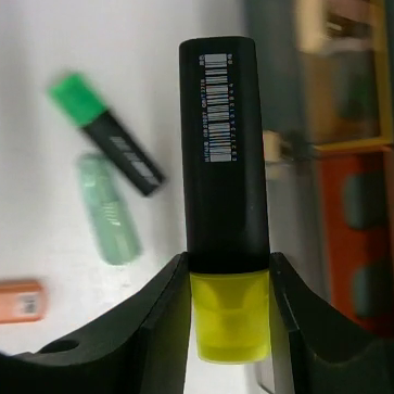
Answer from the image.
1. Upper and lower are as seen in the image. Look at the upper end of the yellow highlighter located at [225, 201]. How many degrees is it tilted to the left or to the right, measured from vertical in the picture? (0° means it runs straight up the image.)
to the left by 4 degrees
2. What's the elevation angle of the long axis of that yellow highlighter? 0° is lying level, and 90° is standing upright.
6 degrees
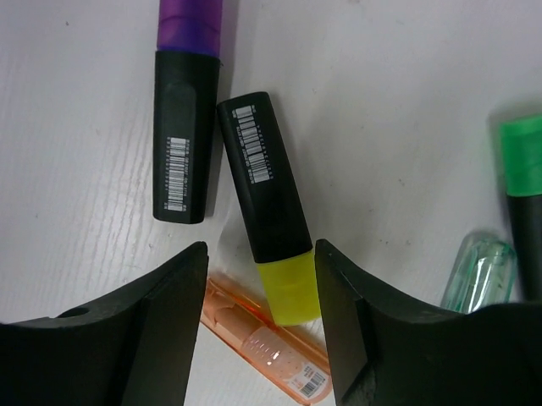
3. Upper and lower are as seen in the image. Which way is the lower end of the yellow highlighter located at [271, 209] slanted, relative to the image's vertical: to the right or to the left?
to the right
